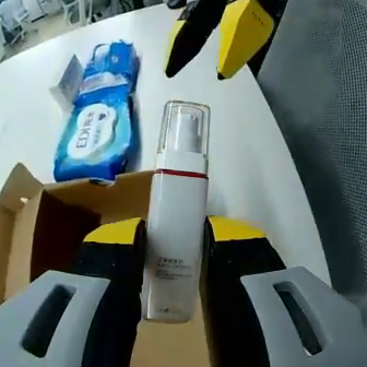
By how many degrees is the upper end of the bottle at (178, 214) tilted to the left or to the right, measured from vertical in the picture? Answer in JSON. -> {"direction": "right", "degrees": 6}
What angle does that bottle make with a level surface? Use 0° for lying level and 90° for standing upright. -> 14 degrees
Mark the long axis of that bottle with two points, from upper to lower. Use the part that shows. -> (188, 102) and (166, 323)
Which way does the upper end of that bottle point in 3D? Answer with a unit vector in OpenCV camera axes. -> [0.09, -0.98, 0.19]
